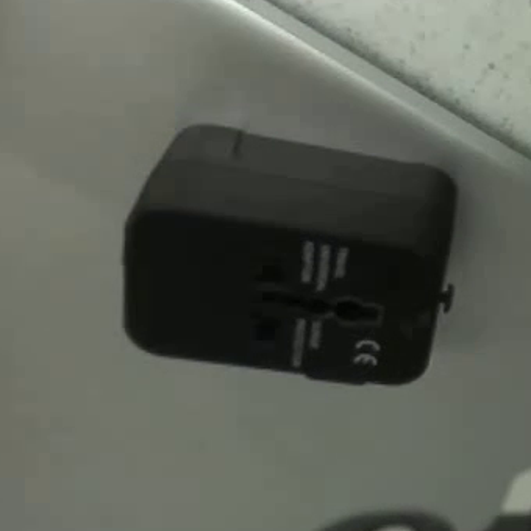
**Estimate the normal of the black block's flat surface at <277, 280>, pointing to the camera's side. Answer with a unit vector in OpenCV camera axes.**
(-0.19, 0.55, -0.81)

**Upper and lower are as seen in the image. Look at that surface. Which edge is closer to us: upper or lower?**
The upper edge.

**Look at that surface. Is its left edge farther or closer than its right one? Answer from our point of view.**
Farther.

